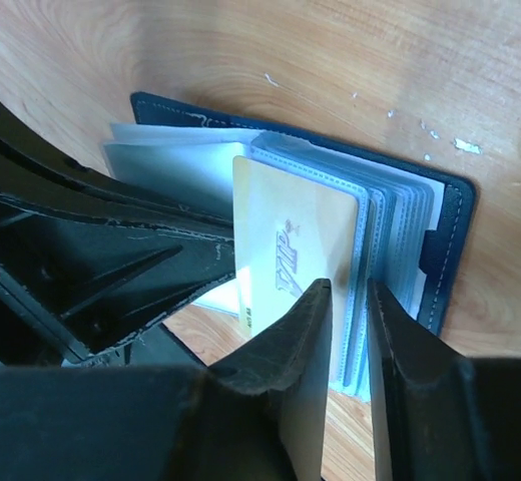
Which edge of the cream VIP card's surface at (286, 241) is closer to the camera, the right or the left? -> right
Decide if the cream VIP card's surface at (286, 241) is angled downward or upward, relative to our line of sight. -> down
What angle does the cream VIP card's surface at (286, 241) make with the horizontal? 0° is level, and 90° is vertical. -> 4°
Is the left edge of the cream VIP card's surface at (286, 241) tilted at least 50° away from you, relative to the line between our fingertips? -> nope
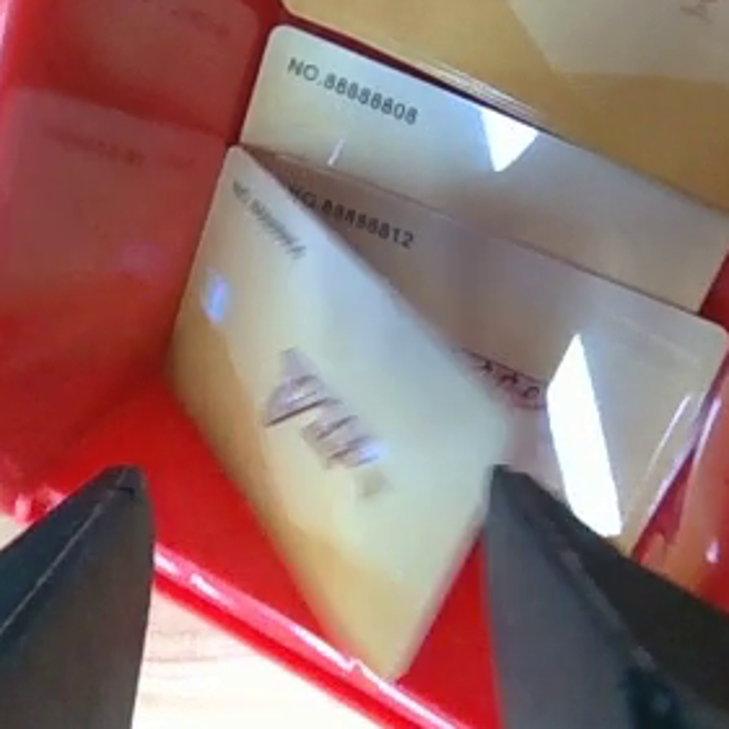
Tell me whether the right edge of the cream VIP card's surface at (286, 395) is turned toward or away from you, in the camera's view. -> toward
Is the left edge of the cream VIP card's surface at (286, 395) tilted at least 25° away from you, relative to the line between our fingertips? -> yep
